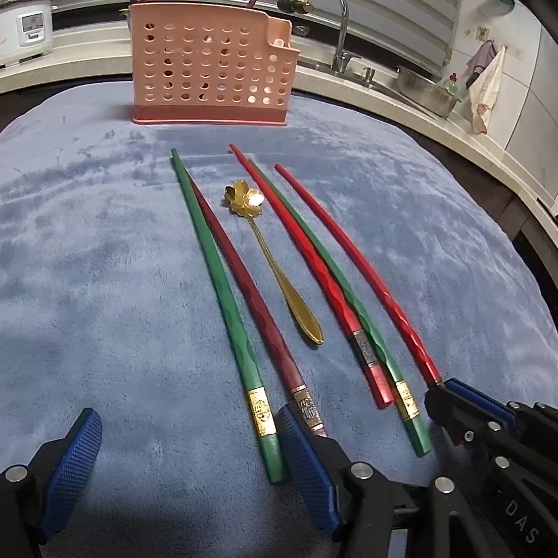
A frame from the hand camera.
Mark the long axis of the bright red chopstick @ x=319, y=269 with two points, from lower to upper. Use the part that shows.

x=387, y=406 and x=230, y=144

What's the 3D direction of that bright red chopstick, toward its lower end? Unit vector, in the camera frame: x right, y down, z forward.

x=0.38, y=0.75, z=-0.55

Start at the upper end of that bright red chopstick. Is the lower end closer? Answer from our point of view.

yes

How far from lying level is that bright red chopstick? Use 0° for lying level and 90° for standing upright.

0°

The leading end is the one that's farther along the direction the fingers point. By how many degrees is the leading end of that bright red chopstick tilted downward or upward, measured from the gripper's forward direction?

43° up

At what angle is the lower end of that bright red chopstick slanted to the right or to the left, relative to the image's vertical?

31° right

